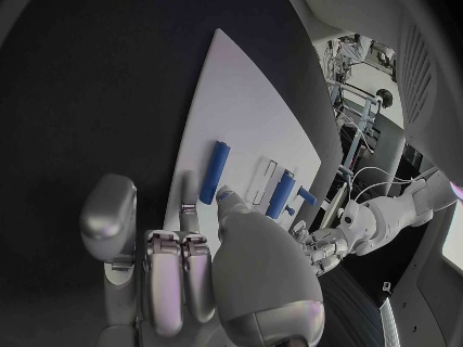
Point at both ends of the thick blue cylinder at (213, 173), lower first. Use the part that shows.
(204, 202) and (224, 143)

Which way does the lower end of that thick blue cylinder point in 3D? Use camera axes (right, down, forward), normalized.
[-0.42, 0.89, 0.16]

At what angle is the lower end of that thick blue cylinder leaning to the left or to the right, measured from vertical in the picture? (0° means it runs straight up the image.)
19 deg left

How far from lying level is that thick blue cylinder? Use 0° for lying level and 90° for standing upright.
1 deg

